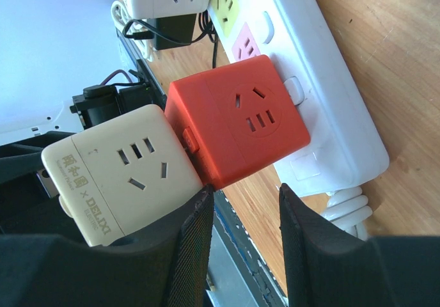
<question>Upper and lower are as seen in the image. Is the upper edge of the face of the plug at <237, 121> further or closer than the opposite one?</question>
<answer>Further</answer>
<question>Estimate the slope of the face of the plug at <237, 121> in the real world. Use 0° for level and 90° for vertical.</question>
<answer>85°</answer>
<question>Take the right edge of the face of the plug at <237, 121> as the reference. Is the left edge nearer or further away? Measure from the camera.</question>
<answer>Nearer</answer>
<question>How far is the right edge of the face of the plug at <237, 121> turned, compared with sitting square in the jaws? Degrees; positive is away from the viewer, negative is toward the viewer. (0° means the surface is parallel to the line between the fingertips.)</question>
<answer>19</answer>
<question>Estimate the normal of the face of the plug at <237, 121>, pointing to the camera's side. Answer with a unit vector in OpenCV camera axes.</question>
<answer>[0.19, -0.25, -0.95]</answer>
